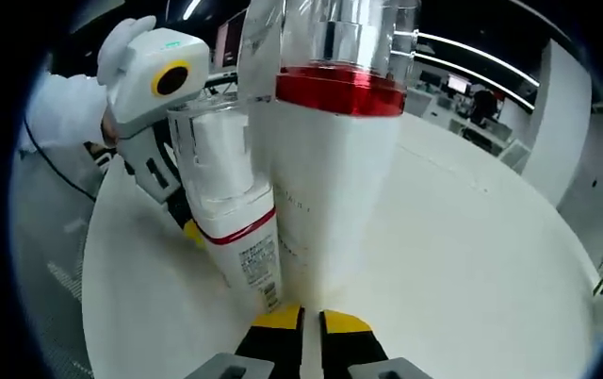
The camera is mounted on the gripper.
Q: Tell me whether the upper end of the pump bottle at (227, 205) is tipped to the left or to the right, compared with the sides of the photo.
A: to the left
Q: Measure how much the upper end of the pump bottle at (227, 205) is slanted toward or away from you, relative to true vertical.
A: 9° away from me
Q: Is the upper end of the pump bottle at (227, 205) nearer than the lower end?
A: yes
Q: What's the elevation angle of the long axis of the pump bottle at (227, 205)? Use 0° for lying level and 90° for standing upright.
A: 79°
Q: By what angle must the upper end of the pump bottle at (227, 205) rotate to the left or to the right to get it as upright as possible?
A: turn it 5° to the right
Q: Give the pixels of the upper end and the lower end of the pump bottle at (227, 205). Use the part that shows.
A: (199, 95) and (273, 310)
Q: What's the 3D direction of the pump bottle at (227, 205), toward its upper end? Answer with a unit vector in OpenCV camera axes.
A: [-0.11, -0.88, -0.47]
